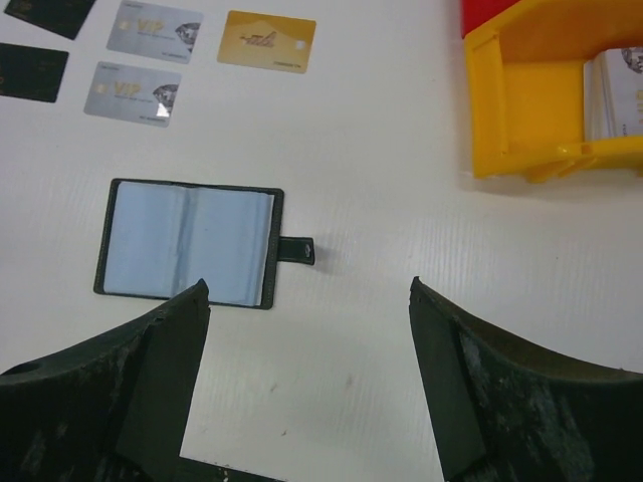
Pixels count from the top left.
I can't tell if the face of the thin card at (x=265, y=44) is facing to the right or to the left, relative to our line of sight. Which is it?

to the left

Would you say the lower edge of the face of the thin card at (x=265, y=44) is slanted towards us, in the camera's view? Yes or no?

yes

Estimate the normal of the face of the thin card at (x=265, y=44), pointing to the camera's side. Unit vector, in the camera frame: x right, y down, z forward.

(-0.08, -0.14, -0.99)

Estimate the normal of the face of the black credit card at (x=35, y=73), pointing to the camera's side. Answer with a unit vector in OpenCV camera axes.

(-0.08, -0.14, -0.99)

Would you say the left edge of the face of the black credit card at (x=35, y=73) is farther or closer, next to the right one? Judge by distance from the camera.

farther

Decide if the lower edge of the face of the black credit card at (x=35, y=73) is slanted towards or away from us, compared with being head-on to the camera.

towards us

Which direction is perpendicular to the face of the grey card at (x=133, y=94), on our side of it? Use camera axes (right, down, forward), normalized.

(-0.08, -0.14, -0.99)

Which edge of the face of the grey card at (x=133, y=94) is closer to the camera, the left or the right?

the right edge

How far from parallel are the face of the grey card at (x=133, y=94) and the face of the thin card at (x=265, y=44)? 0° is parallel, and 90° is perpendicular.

0 deg

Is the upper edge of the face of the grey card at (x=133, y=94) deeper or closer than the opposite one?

deeper

